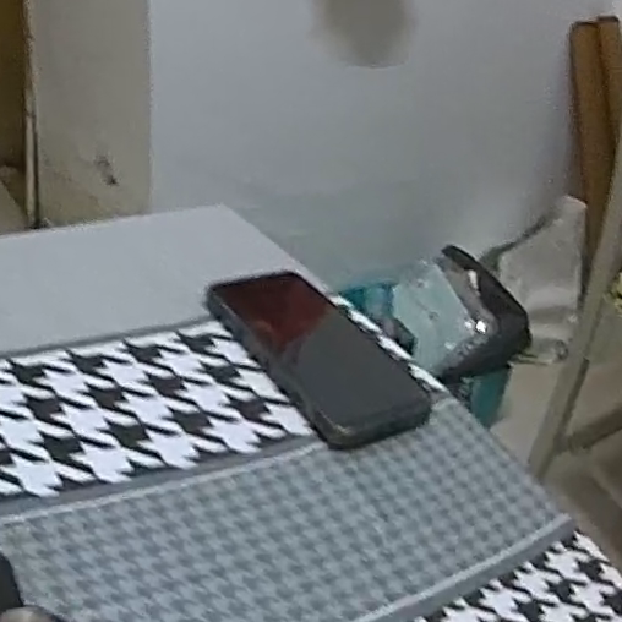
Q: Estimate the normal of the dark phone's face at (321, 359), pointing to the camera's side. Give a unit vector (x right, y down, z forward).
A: (0.15, -0.86, -0.49)
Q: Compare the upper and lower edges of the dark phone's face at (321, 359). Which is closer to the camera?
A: Lower
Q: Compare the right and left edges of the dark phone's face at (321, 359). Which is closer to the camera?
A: Left
